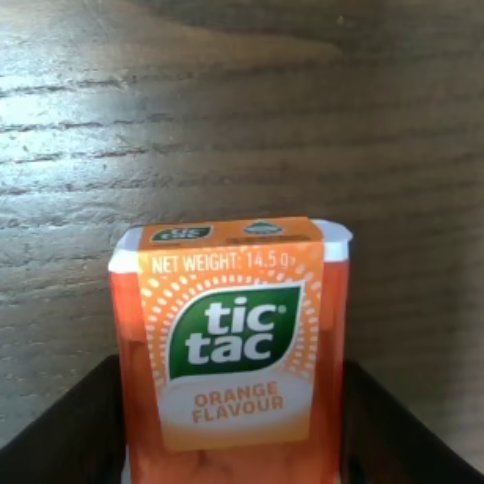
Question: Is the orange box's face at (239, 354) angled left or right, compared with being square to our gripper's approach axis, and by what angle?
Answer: Right by 8 deg

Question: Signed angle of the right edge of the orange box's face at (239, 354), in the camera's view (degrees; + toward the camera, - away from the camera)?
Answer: -6

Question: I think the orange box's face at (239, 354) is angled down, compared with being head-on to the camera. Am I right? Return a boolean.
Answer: True

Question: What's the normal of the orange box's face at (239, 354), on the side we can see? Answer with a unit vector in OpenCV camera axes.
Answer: (0.10, 0.27, -0.96)

